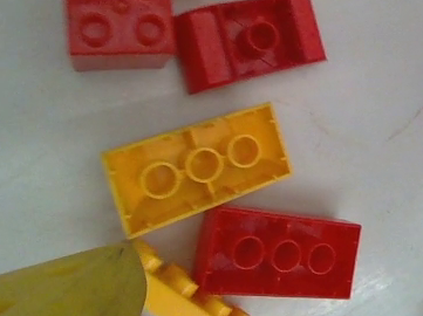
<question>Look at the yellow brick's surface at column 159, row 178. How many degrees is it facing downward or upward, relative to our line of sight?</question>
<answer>3° downward.</answer>
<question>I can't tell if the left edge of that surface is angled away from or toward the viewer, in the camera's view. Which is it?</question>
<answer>Toward the viewer.</answer>
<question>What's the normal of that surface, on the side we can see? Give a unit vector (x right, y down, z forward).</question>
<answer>[0.24, 0.01, -0.97]</answer>
